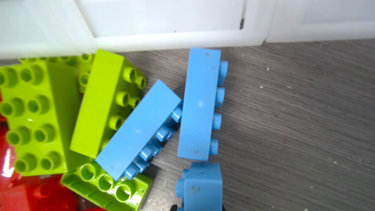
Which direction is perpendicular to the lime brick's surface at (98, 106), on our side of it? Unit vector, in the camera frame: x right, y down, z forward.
[-0.11, -0.15, -0.98]
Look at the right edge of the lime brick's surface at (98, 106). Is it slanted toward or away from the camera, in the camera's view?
Toward
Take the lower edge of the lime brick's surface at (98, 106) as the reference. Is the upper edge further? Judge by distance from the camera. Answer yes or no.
Yes
